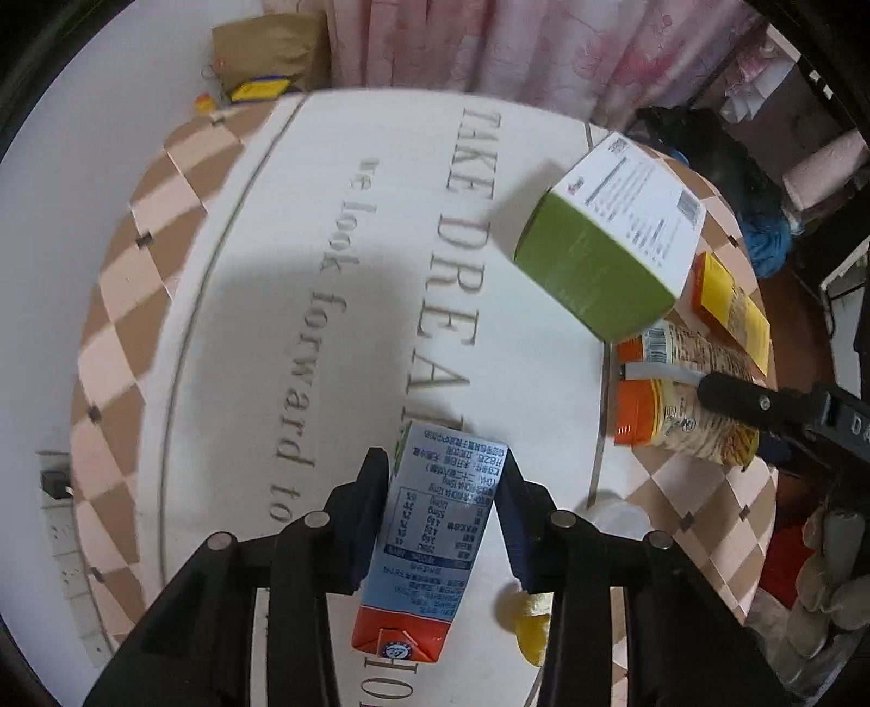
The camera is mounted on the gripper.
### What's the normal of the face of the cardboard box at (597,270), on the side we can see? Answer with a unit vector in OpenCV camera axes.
x=-0.61, y=0.73, z=-0.31

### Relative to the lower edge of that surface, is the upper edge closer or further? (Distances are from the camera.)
Closer.

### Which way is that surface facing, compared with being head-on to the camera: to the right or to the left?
Left.

